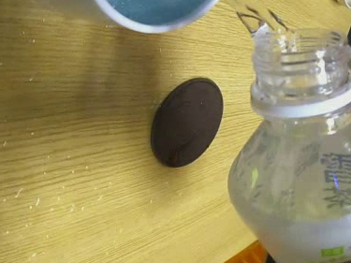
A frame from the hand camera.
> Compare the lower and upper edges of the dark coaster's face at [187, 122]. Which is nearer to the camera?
upper
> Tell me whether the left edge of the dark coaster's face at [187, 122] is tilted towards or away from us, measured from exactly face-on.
towards
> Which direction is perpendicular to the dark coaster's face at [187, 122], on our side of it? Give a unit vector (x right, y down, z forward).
(0.72, 0.33, -0.61)
